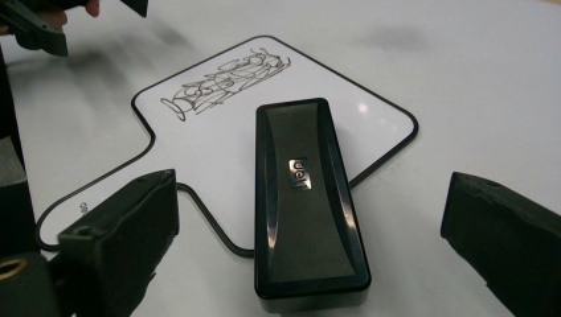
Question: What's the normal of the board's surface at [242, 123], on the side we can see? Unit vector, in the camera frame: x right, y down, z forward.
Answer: x=-0.12, y=-0.63, z=-0.77

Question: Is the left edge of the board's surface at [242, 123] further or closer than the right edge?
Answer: further

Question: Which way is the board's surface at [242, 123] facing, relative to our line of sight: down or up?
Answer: up

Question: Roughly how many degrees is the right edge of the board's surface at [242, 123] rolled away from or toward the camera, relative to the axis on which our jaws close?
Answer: 7 degrees toward

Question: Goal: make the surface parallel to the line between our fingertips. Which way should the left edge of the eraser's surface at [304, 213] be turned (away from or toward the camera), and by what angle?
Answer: turn it 8 degrees toward the camera

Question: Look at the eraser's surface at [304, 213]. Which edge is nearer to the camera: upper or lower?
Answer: lower

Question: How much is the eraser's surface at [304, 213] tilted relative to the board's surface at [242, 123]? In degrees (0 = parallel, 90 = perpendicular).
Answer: 1 degree

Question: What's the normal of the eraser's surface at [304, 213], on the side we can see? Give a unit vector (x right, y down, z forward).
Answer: x=-0.12, y=-0.64, z=-0.76

